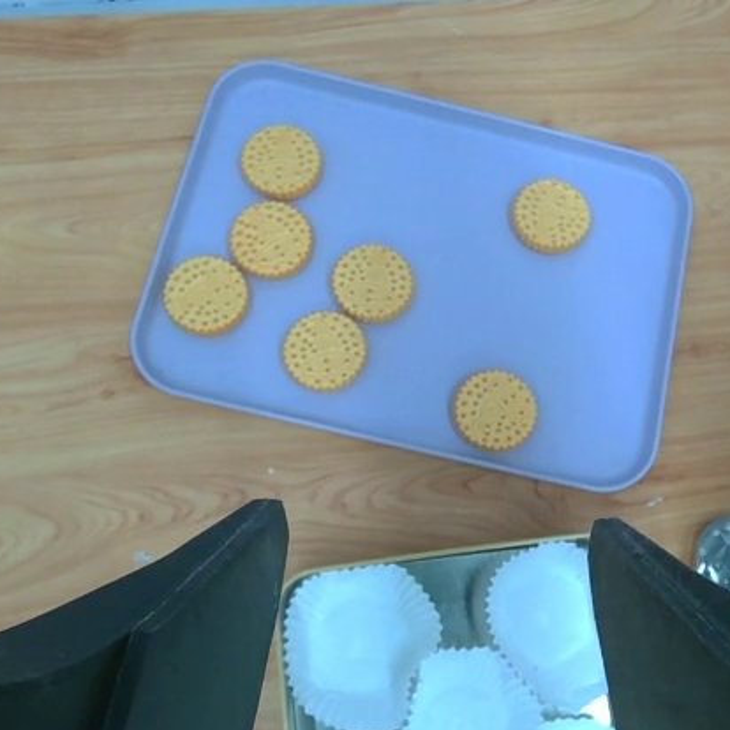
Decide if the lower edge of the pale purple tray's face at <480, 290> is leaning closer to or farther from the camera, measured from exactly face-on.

closer to the camera

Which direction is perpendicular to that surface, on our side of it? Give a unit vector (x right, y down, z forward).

[0.00, -0.31, -0.95]

